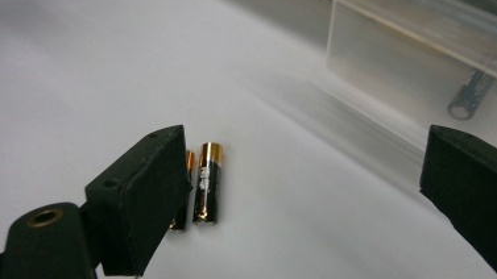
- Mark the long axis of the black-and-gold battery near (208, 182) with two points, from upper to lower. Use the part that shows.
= (212, 142) and (204, 224)
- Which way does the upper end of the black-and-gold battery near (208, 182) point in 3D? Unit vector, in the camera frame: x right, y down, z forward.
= x=0.03, y=-0.91, z=0.41
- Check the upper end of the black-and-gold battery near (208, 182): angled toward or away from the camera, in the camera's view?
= Away.
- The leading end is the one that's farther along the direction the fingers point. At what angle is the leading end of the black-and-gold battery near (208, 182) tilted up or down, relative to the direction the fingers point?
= Up by 44 deg.
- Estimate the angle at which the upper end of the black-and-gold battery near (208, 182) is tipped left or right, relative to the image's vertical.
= Right by 6 deg.
